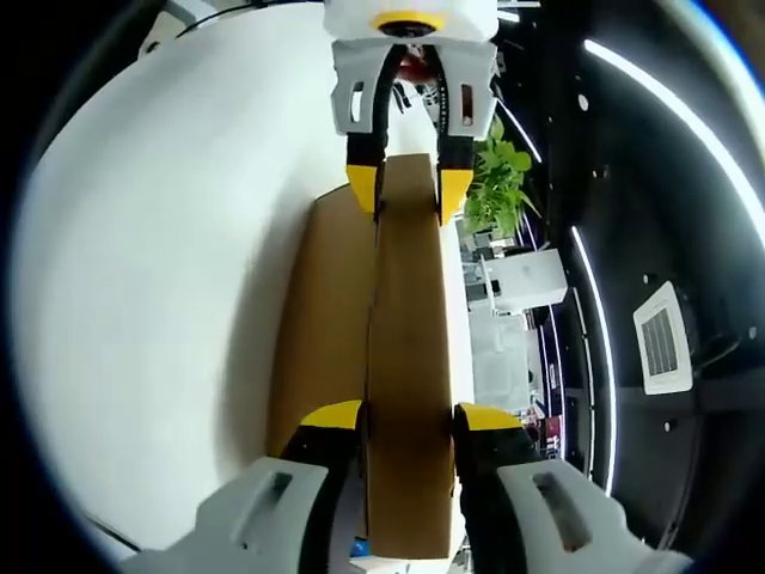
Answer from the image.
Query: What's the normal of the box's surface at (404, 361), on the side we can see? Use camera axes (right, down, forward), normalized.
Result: x=-0.18, y=-0.49, z=-0.85
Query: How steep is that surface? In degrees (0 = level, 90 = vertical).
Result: 70 degrees.
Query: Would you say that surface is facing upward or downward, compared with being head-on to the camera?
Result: Up.
